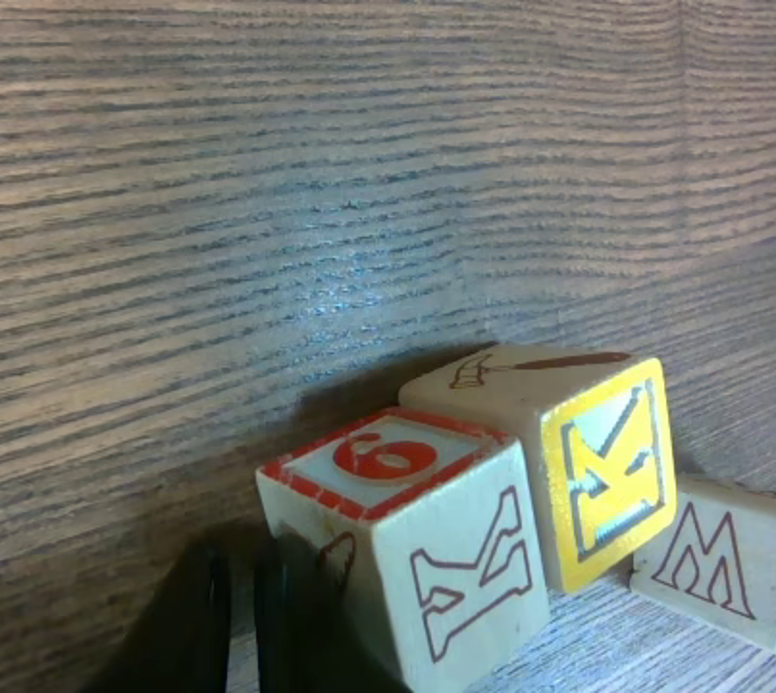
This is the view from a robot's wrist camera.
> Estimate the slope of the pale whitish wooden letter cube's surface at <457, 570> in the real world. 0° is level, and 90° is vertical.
2 deg
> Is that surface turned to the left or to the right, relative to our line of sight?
to the right
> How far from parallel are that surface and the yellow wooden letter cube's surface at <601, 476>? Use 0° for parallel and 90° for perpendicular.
1 deg
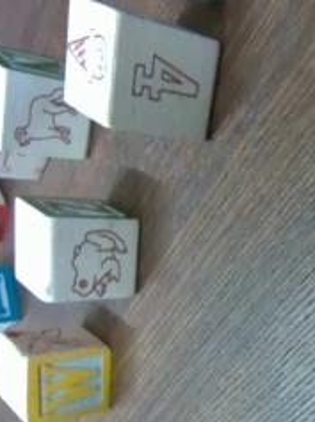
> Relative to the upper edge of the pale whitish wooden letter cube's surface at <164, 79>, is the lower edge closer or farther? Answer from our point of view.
farther
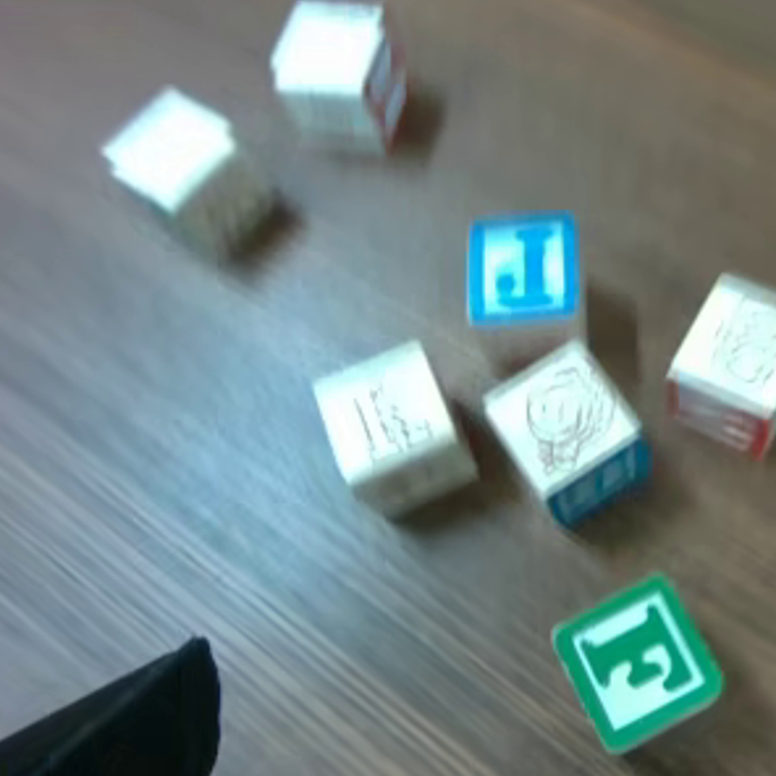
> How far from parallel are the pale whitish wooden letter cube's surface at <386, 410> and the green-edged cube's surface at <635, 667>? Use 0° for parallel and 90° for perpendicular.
3 deg
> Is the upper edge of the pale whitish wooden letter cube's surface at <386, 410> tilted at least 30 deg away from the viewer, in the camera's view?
no
